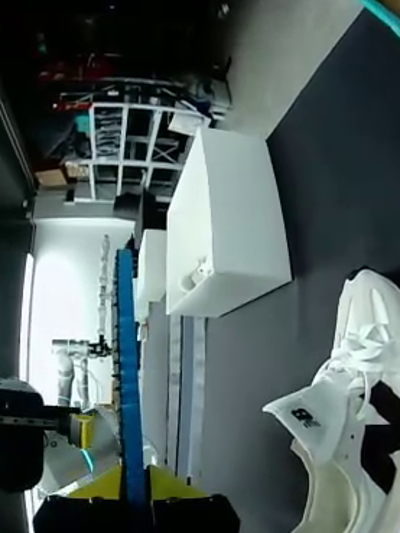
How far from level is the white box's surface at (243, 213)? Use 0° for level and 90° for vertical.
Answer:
87°
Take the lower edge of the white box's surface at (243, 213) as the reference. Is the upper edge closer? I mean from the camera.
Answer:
no
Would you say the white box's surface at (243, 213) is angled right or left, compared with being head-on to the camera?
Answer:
right
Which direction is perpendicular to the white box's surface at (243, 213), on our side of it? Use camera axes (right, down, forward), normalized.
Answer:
[0.33, -0.32, -0.89]
